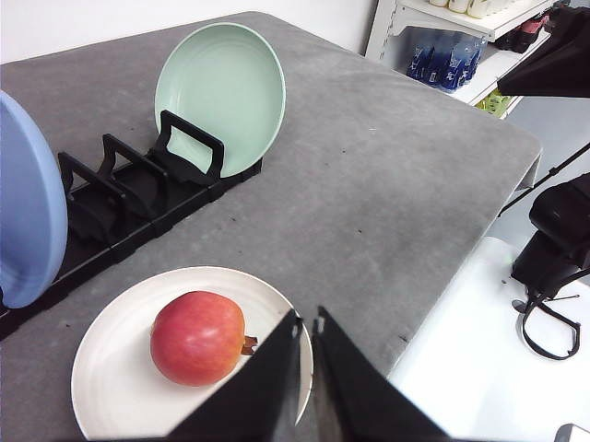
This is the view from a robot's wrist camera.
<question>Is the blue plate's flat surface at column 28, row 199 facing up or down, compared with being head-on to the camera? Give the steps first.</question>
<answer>Normal (right, down, forward): (-0.64, 0.24, -0.73)
Result: Down.</answer>
